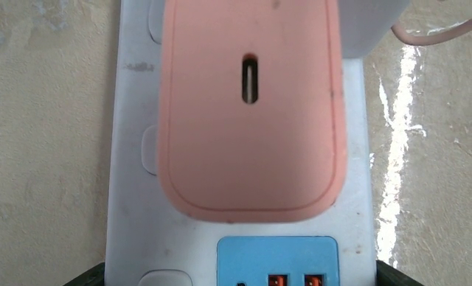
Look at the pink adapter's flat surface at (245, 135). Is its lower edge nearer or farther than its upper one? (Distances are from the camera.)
Nearer.
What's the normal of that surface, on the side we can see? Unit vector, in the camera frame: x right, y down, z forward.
x=-0.01, y=-0.21, z=-0.98
